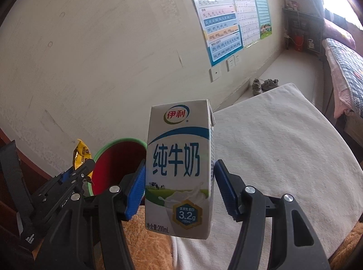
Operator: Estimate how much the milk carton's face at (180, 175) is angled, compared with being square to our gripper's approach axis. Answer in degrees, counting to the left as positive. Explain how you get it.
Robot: Normal (right, down, forward): x=-0.29, y=-0.28, z=-0.91
Fingers: x=0.00, y=-0.30, z=0.95
Result: 20
